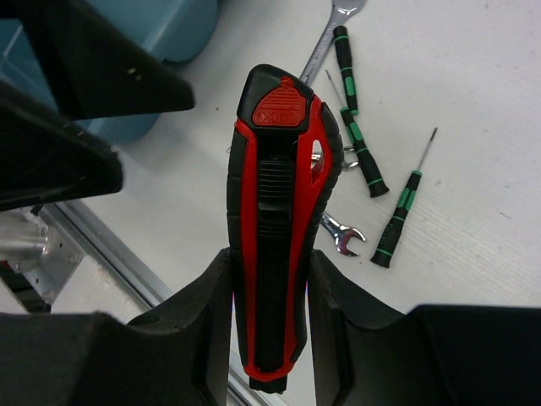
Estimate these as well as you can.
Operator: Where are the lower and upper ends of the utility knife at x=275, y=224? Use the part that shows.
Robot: x=263, y=392 and x=286, y=65
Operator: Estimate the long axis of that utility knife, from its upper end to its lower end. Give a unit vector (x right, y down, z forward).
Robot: (-0.06, 0.91, 0.41)
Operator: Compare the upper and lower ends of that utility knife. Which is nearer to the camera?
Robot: the upper end
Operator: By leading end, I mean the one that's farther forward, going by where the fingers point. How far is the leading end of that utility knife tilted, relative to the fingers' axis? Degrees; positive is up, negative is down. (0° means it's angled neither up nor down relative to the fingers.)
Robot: 66
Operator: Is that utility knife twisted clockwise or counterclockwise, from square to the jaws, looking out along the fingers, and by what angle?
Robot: clockwise by 4 degrees
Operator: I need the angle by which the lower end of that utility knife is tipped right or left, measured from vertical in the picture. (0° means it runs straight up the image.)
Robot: left by 4 degrees
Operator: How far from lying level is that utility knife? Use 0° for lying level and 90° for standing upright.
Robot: 30 degrees
